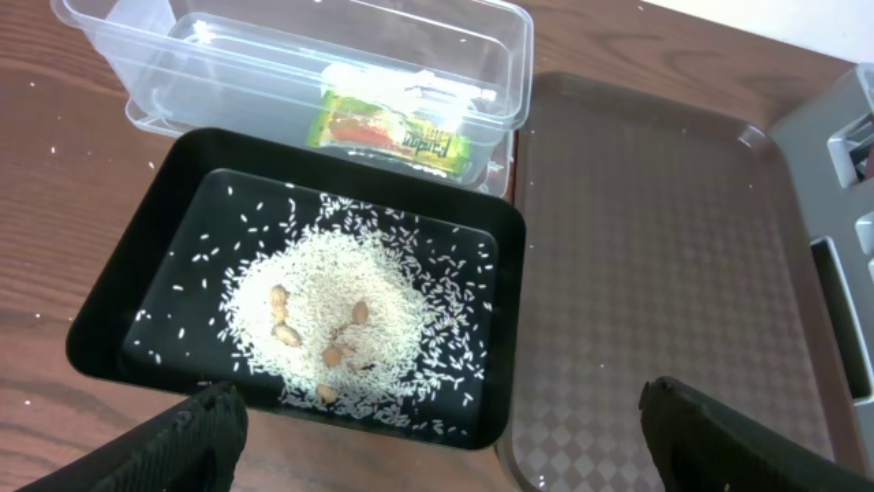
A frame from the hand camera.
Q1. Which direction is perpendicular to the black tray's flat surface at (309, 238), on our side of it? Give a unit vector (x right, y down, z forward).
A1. x=0.18, y=-0.42, z=-0.89

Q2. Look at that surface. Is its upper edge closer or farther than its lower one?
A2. farther

